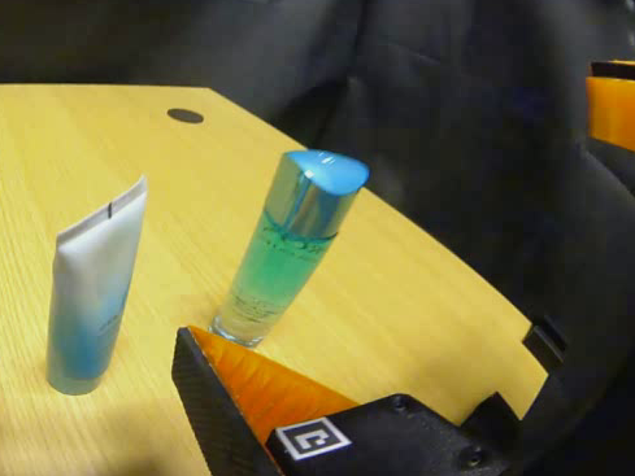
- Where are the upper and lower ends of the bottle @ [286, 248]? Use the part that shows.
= [329, 150] and [233, 341]
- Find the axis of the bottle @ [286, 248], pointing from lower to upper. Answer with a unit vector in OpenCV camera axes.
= (0.35, -0.74, -0.57)
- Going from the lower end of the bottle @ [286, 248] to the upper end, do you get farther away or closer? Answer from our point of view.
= closer
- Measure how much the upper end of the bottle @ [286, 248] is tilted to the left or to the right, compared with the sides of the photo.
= to the right by 27 degrees
